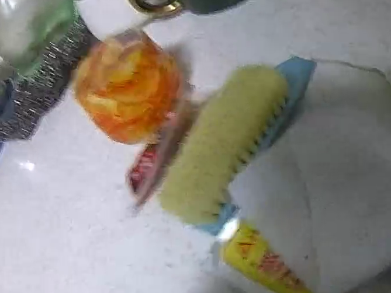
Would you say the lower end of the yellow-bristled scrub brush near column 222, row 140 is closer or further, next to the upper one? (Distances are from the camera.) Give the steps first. Ends: lower column 178, row 218; upper column 273, row 67
Axis, upper to lower (right, down, forward): x=-0.53, y=0.84, z=-0.11
Result: closer
